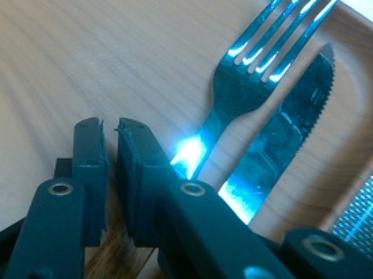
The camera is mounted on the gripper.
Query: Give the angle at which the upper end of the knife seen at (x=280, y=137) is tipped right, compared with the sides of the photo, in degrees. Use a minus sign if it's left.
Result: 33
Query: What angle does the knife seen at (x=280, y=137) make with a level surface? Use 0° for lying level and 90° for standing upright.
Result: 1 degree.
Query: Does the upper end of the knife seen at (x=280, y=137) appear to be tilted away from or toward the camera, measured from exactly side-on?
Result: Away.
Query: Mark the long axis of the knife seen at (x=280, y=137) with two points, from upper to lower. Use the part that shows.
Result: (x=340, y=46) and (x=230, y=214)
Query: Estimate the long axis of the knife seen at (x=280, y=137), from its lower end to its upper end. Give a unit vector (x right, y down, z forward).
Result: [0.53, -0.75, 0.40]
